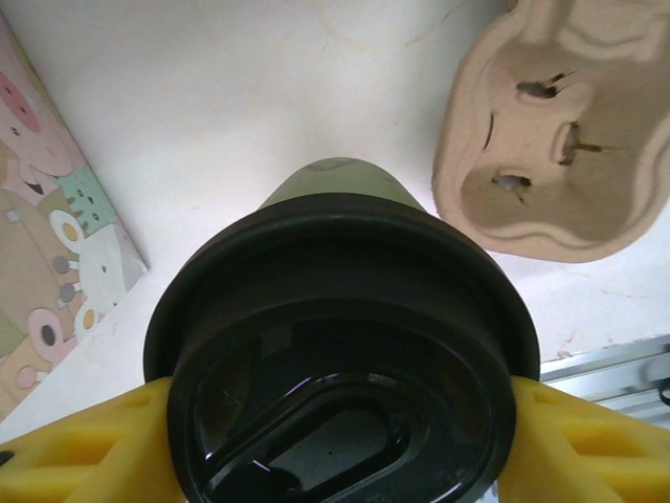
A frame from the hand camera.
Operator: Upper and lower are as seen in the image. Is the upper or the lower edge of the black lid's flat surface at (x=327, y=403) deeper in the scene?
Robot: The lower edge.
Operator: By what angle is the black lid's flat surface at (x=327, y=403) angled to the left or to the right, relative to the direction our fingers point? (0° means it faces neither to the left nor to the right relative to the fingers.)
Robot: 1 degree to the right.
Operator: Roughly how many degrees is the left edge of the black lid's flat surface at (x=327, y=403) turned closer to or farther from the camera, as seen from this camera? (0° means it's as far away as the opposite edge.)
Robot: 1 degree farther from the camera.
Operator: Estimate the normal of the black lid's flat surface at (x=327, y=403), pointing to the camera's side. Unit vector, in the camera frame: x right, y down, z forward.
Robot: (0.00, 0.35, -0.94)
